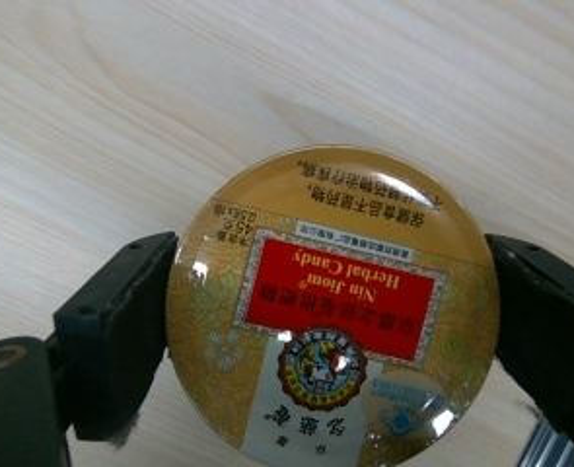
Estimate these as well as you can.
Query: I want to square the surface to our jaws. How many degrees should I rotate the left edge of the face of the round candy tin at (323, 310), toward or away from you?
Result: Turn it away from me by 1 degree.
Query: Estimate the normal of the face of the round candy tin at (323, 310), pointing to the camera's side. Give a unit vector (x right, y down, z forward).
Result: (0.02, 0.02, -1.00)
